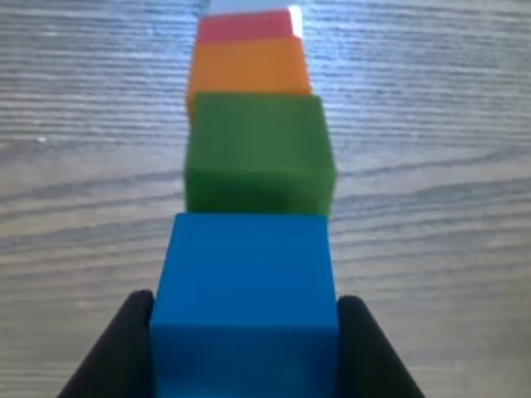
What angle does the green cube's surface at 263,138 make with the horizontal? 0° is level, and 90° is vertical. 79 deg
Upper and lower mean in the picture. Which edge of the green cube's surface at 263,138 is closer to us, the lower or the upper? The lower edge
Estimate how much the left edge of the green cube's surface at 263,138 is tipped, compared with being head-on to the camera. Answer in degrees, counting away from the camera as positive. -5
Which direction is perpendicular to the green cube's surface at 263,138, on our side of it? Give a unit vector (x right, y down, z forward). (0.06, -0.66, -0.75)
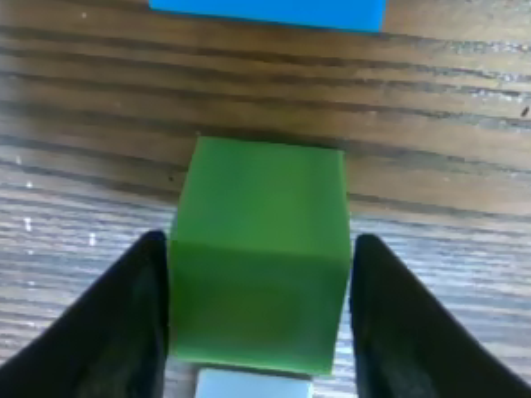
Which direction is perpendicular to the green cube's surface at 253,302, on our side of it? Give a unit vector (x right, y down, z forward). (-0.08, 0.52, -0.85)
